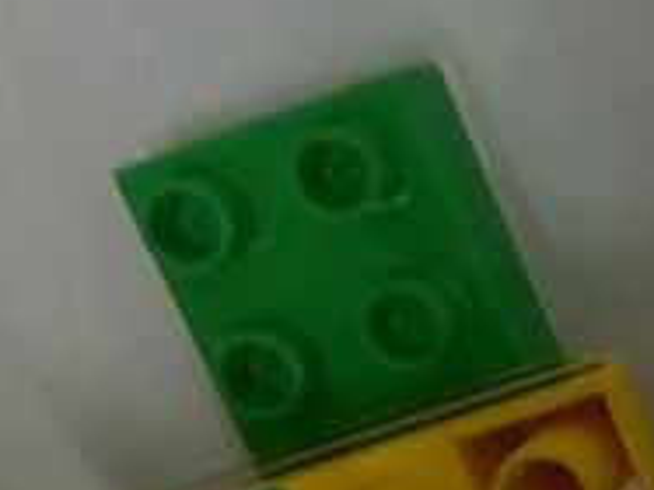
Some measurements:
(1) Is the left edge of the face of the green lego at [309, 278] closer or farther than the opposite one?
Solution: farther
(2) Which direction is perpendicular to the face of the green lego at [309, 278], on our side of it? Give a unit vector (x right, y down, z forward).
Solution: (-0.48, 0.11, -0.87)
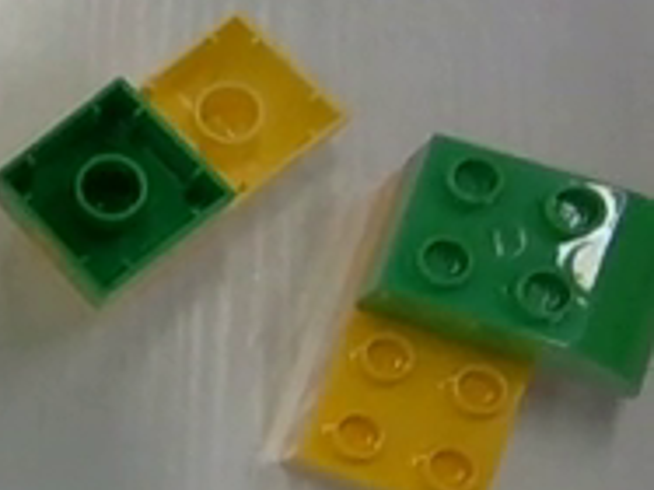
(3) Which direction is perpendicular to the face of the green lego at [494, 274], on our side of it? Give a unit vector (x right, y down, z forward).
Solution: (0.24, -0.13, -0.96)
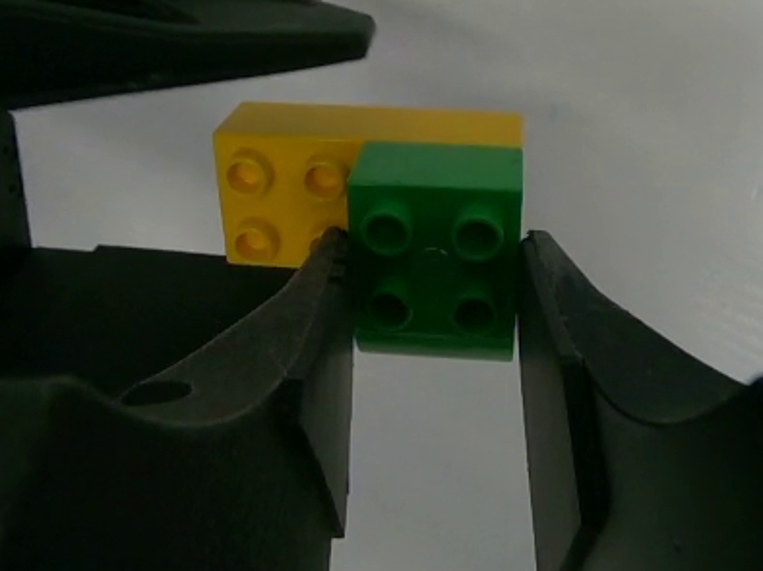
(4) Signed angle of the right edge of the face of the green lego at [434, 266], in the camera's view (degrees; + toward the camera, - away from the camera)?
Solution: 5
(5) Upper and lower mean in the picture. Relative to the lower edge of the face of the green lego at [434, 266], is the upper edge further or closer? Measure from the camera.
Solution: closer
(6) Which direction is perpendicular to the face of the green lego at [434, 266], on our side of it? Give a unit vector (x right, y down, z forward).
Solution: (-0.14, 0.52, -0.84)
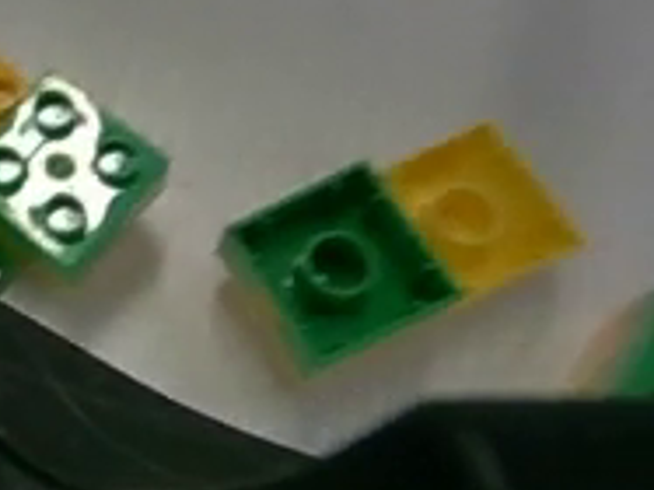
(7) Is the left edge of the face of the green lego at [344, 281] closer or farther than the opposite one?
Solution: closer
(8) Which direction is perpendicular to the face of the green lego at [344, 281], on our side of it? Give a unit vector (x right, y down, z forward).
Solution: (0.14, -0.34, -0.93)
